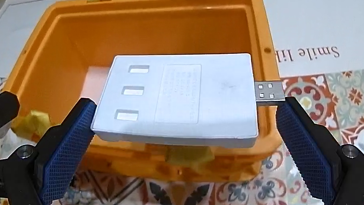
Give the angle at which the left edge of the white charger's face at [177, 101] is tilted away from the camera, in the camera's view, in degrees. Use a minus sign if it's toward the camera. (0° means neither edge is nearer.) 8
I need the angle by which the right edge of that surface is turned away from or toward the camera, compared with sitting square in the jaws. 5° toward
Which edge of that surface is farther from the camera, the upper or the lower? upper
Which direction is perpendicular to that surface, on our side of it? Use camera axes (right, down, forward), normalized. (-0.10, -0.46, -0.88)
